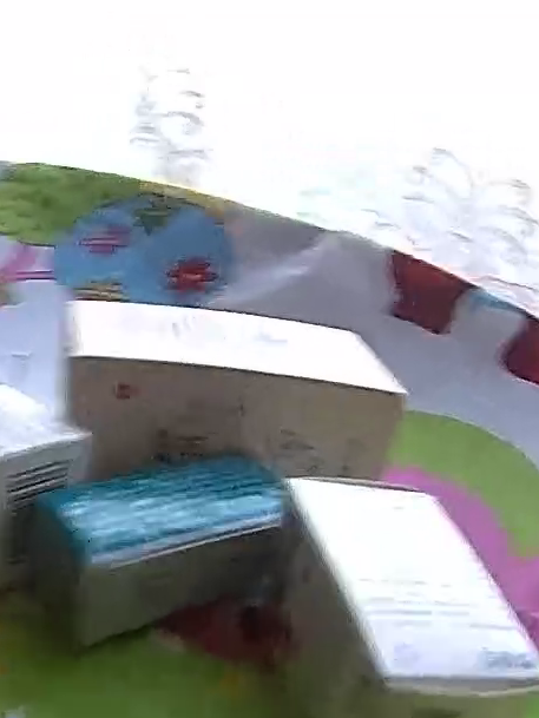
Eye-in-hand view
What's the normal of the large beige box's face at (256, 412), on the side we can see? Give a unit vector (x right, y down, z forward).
[0.32, 0.28, -0.91]
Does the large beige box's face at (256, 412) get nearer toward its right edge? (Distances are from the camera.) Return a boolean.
false
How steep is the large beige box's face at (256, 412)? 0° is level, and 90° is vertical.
84 degrees
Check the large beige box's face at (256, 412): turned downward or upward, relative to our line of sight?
down
